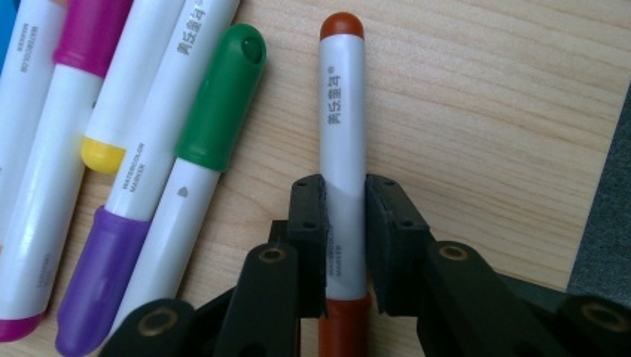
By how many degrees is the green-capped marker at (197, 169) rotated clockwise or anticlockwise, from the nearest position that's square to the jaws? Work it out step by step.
Ends: upper (251, 26); lower (139, 324)
Axis, lower to upper (right, down, forward): (0.34, -0.94, 0.03)
Fingers: (-0.01, -0.31, 0.95)
Result: clockwise by 21 degrees
